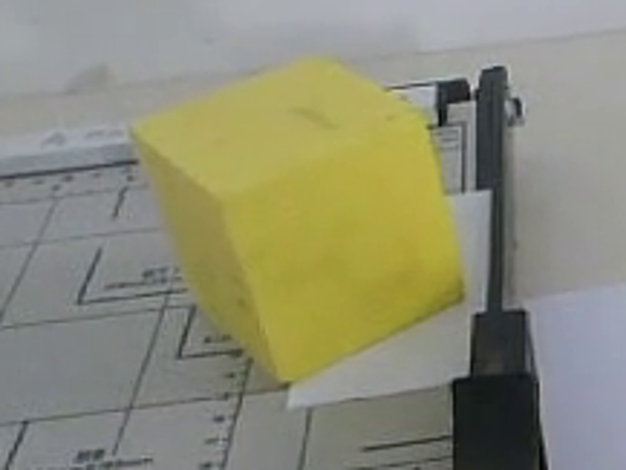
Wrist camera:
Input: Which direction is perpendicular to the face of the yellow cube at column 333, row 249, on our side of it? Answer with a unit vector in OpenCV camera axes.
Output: (0.46, 0.34, -0.82)
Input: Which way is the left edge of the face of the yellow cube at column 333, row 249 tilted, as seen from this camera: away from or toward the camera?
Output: Toward.
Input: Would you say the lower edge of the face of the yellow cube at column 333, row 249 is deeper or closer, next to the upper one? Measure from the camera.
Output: Deeper.
